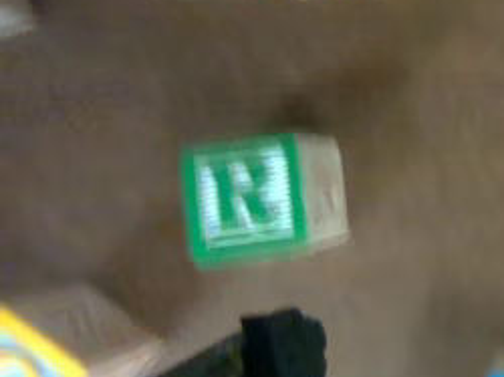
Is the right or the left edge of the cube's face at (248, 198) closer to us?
The right edge

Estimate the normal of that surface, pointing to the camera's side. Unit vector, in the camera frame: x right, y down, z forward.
[-0.44, 0.00, -0.90]

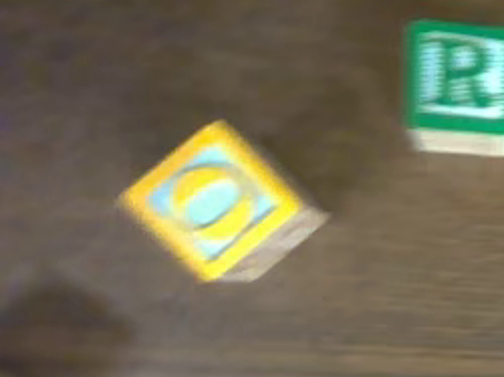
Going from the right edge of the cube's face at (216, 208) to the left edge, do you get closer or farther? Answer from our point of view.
Farther

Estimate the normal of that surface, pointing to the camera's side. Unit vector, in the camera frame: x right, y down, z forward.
[-0.31, -0.13, -0.94]

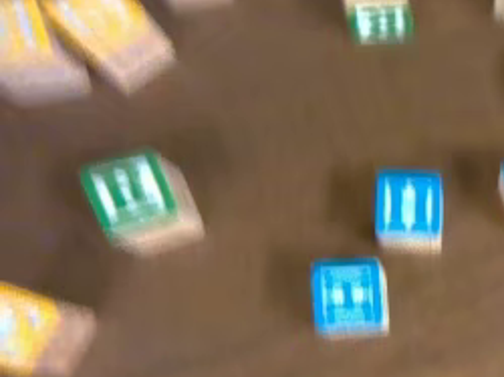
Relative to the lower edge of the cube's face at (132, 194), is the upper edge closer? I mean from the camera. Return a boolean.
False

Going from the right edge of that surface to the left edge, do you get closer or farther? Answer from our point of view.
Farther

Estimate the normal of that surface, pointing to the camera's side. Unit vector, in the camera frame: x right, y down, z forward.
[-0.25, -0.29, -0.92]

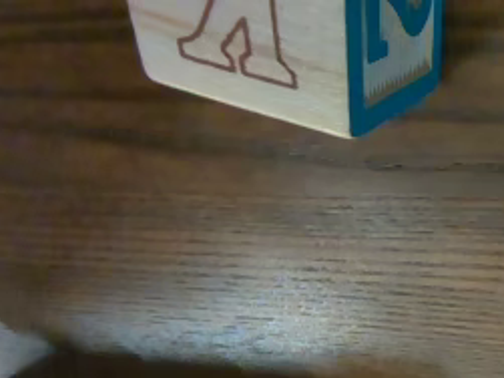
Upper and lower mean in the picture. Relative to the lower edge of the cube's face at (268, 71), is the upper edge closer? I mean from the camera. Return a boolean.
True

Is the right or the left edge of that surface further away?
The left edge

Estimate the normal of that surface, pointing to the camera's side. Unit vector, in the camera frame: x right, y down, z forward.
[-0.58, 0.43, -0.69]

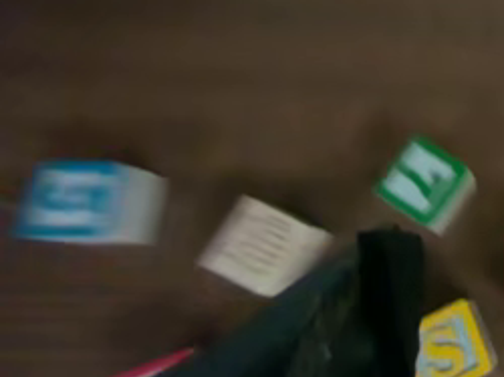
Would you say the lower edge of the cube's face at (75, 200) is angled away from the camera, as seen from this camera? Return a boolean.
False

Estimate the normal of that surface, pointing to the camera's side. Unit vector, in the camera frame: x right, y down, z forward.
[-0.35, -0.18, -0.92]

